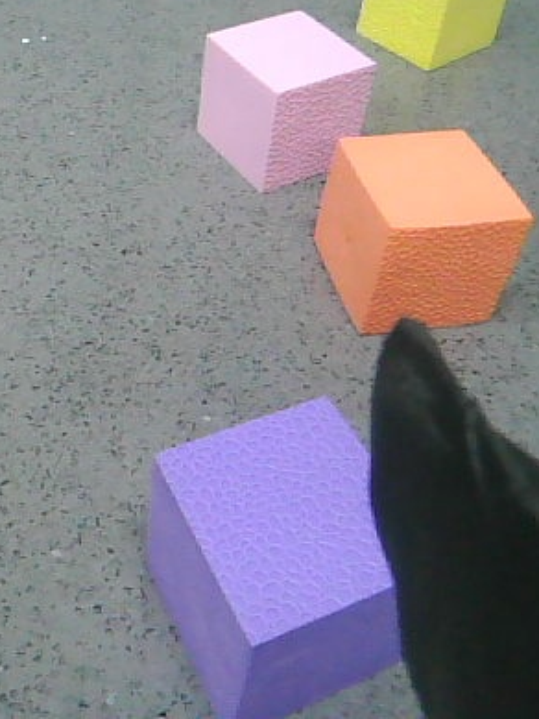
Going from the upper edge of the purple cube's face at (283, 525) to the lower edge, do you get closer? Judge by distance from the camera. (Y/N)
Y

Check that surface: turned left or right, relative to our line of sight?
Right.

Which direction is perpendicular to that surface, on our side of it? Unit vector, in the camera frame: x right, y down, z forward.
(0.13, -0.66, -0.74)

